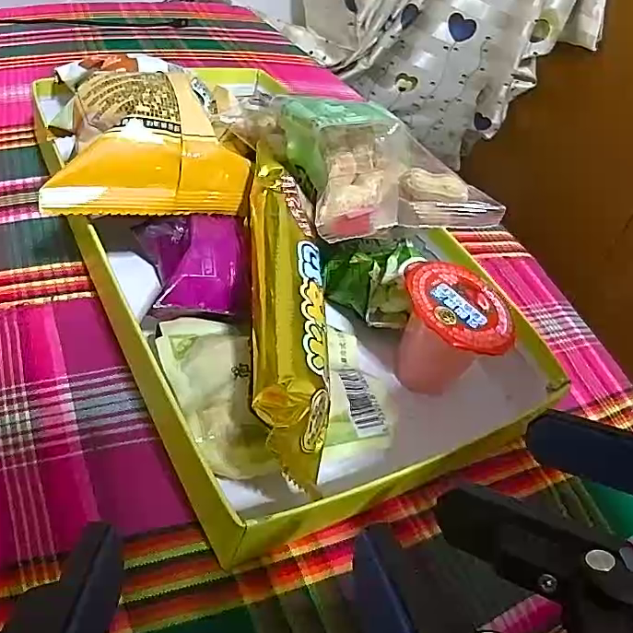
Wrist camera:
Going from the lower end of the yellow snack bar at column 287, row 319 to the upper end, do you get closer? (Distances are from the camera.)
no
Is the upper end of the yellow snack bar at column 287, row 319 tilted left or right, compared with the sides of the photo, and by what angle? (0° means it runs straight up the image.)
left by 4°
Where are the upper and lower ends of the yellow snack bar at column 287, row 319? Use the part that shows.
column 274, row 144 and column 297, row 496
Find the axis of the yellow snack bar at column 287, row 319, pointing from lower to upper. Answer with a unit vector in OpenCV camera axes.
x=-0.08, y=-0.82, z=0.57
